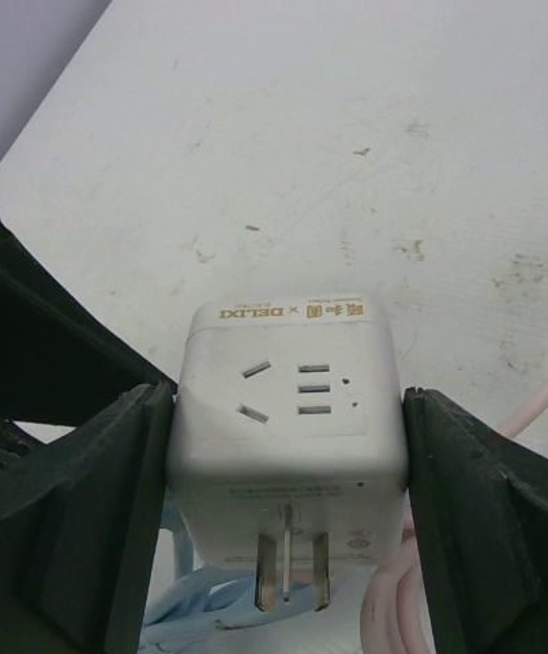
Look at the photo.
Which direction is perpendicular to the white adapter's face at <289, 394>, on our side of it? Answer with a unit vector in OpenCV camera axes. (-0.11, -0.67, -0.74)
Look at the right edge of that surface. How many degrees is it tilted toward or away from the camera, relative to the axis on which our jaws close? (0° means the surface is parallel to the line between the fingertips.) toward the camera by 5°
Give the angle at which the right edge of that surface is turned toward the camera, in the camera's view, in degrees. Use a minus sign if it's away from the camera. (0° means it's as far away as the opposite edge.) 6
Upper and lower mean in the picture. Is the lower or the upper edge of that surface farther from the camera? the upper edge
